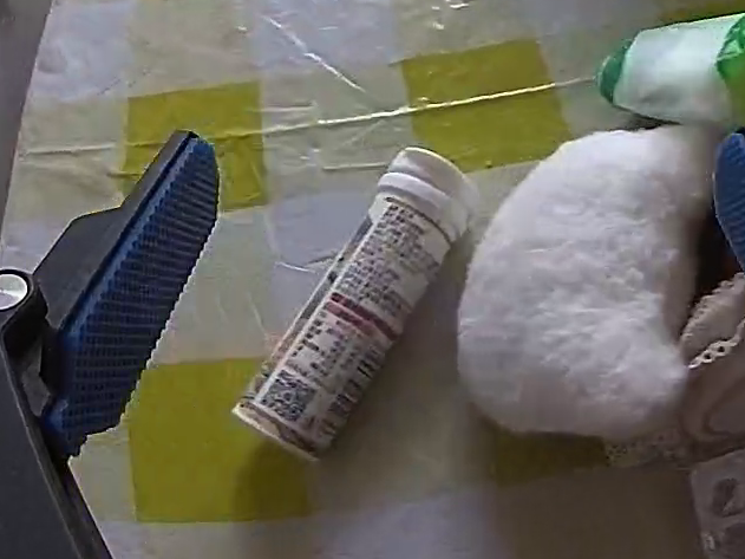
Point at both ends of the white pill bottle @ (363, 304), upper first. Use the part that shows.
(452, 163) and (271, 441)
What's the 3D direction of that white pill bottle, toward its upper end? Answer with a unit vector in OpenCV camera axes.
x=0.52, y=-0.82, z=0.23
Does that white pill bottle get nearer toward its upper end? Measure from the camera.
nope
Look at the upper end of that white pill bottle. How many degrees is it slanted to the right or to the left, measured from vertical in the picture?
to the right by 33 degrees
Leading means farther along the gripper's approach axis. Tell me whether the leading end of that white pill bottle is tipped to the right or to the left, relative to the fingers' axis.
to the right
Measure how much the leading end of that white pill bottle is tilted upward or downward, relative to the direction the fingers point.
upward by 30 degrees
